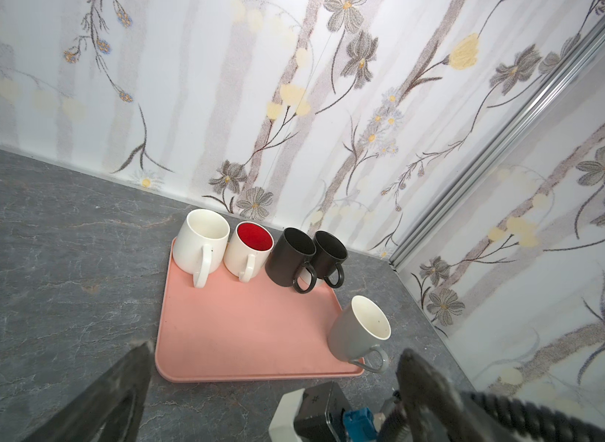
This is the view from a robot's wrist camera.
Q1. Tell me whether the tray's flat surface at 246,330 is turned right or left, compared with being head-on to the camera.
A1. right

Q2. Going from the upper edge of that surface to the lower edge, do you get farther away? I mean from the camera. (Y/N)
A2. N

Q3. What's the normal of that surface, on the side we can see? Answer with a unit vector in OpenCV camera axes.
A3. x=0.49, y=-0.75, z=-0.44

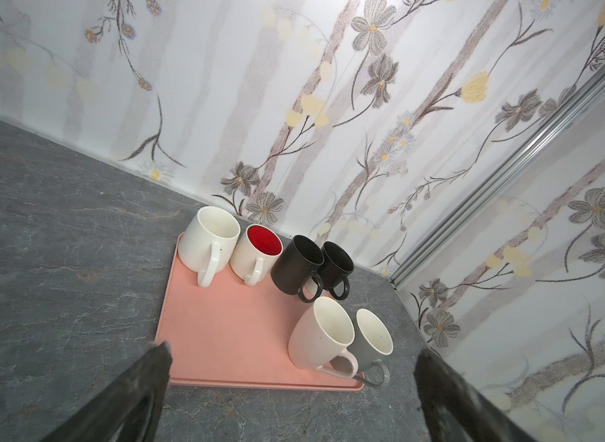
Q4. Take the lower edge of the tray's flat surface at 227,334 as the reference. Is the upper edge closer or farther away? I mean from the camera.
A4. farther away

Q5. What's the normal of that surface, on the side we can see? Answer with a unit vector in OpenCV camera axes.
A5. x=0.56, y=-0.72, z=-0.41

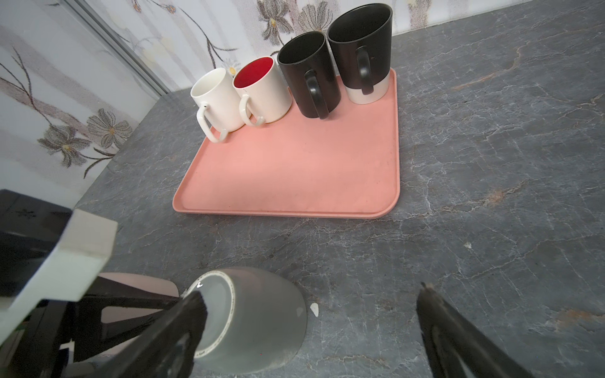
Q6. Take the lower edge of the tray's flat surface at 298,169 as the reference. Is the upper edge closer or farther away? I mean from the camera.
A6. farther away

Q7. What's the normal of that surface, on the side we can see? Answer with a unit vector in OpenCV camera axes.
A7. x=-0.37, y=-0.50, z=-0.78

